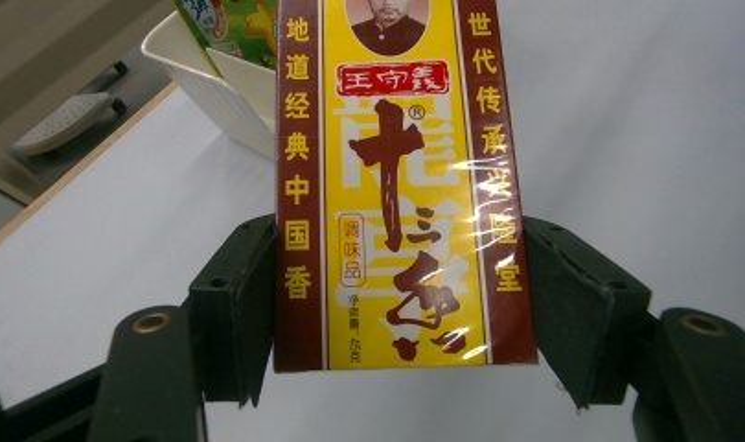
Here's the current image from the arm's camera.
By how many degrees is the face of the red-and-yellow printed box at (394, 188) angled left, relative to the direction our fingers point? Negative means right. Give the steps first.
Normal (right, down, forward): [0.03, -0.19, -0.98]
Fingers: [-0.04, -0.30, 0.95]
Result: 1

